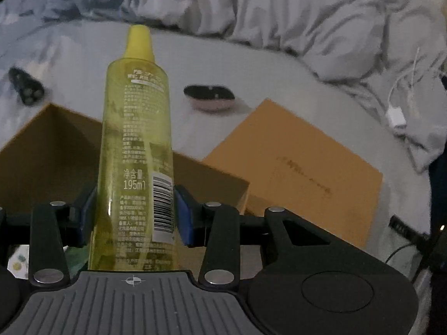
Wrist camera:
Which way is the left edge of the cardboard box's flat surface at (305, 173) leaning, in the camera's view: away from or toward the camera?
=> Toward.
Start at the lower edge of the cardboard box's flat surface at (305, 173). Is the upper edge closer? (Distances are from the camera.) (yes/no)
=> No.
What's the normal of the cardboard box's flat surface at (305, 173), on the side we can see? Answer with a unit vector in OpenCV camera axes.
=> (0.23, -0.62, -0.75)
